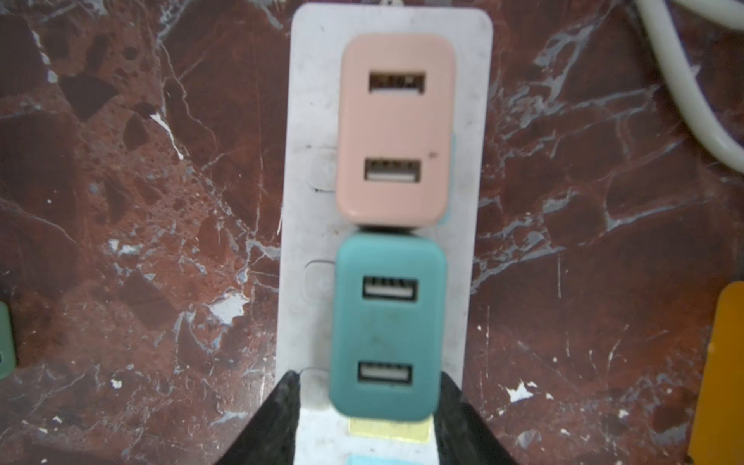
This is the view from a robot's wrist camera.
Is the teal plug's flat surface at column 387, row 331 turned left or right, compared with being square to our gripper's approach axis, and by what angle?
4 degrees left
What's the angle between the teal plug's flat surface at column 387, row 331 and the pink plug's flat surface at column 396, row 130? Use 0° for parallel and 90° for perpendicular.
1 degree
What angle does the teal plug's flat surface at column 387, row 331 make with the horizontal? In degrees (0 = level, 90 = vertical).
1 degree
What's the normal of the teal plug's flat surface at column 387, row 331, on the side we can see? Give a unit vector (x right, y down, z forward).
x=-0.01, y=0.02, z=-1.00
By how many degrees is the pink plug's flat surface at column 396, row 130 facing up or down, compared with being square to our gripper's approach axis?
25 degrees up
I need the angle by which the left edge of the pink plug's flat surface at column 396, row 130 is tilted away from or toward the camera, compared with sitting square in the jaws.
4 degrees away
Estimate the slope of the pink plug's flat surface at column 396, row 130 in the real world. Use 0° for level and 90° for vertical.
2 degrees
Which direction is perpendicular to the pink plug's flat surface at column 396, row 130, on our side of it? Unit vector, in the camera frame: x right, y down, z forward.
x=-0.02, y=0.02, z=-1.00
